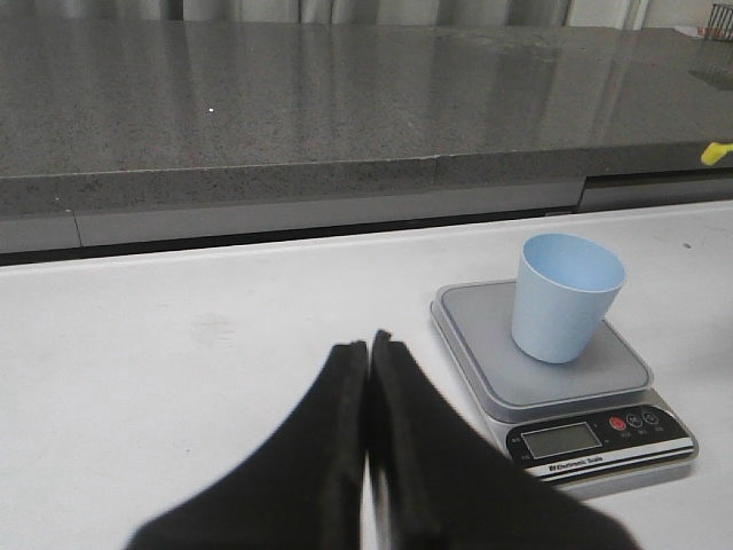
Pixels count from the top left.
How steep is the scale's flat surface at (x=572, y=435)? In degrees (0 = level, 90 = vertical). 7 degrees
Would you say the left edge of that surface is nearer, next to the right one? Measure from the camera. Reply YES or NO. YES
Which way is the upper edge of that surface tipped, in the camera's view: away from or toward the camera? away from the camera
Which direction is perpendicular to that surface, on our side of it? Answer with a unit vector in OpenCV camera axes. [0.09, -0.72, -0.69]
